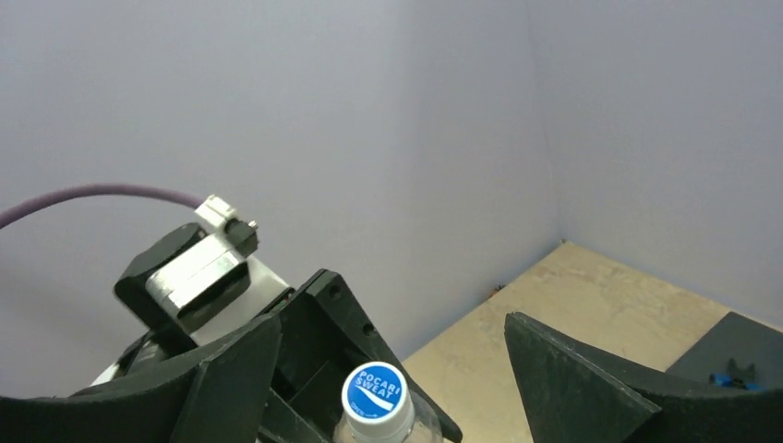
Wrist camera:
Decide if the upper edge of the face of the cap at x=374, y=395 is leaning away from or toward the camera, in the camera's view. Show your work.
Normal (right, down, forward): (-0.15, -0.72, -0.68)
Result: away from the camera
